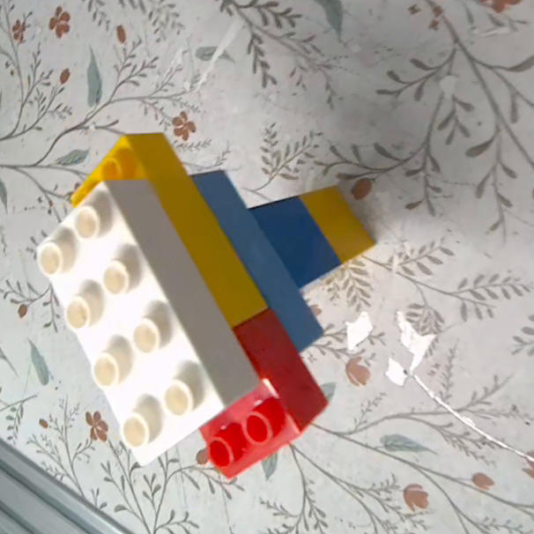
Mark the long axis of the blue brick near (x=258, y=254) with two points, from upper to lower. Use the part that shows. (x=204, y=168) and (x=312, y=342)
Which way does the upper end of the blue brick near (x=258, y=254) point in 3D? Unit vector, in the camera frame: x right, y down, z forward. [-0.55, -0.82, -0.18]
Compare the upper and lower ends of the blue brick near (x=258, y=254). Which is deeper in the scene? lower
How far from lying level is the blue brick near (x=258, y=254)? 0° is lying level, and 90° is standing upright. 15 degrees
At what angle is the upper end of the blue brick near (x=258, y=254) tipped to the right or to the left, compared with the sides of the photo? 32 degrees left
